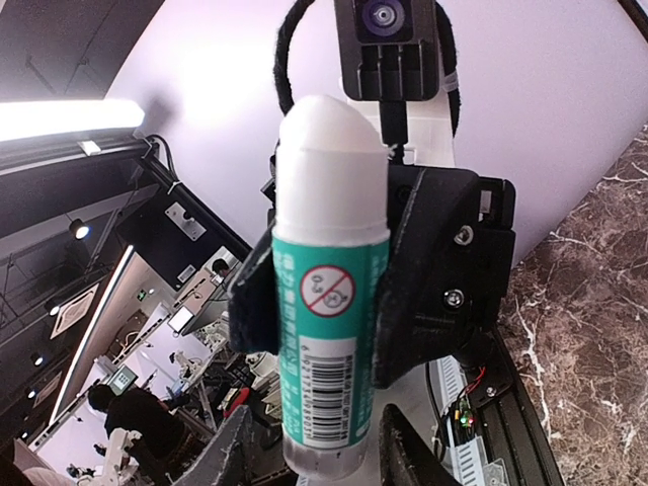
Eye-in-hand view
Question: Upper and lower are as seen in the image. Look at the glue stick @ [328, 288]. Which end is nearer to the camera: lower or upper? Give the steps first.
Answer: Ends: lower [318, 480]; upper [334, 96]
Axis, upper to lower (right, down, forward): (-0.03, 0.97, 0.24)
Result: The upper end

